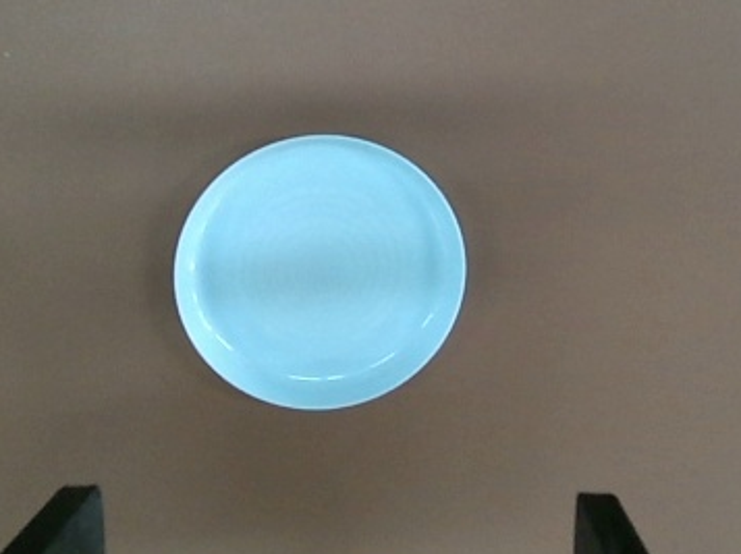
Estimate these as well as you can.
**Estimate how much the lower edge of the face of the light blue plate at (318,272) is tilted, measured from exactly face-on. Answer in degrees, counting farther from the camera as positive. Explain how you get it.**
Normal (right, down, forward): x=0.12, y=0.32, z=-0.94
Result: 18

